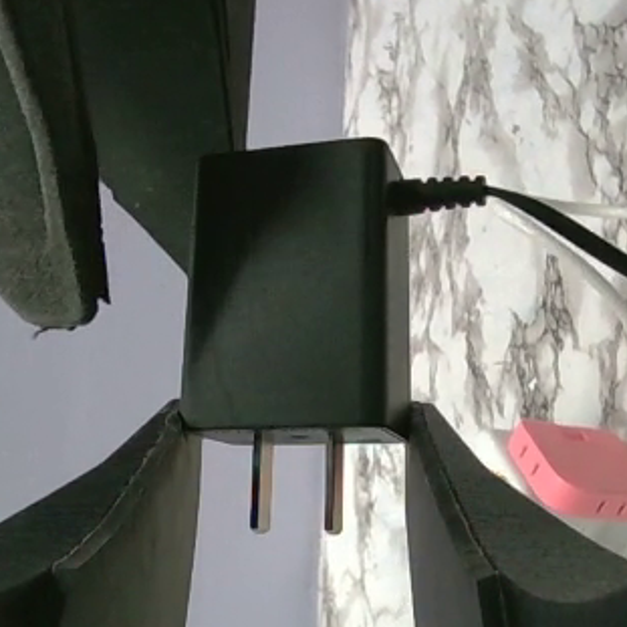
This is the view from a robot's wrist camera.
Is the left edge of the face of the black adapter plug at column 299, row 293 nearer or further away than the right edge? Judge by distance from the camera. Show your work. Normal (right, down, forward): (-0.30, -0.25, -0.92)
Result: Further away
